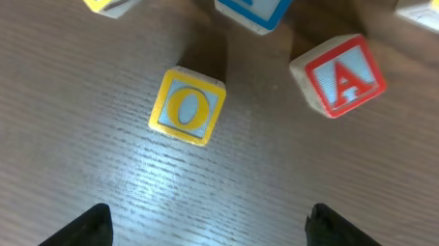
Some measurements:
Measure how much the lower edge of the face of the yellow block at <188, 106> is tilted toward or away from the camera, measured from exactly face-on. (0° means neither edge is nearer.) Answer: Away from the camera by 9 degrees.
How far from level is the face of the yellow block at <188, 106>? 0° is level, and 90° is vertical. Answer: 1 degree.
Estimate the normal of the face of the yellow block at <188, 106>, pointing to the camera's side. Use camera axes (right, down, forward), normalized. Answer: [0.02, 0.21, -0.98]
